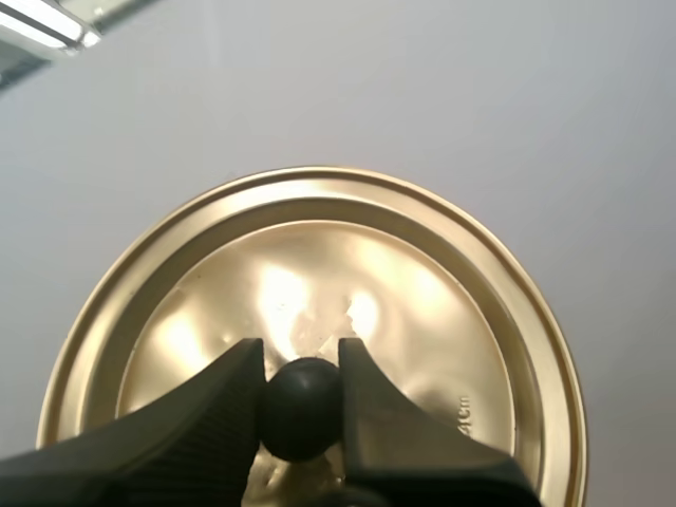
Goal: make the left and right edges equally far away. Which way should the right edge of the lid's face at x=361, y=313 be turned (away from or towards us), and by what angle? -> Turn it away from us by 1°.
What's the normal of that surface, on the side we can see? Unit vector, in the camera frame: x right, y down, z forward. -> [-0.08, -0.19, -0.98]
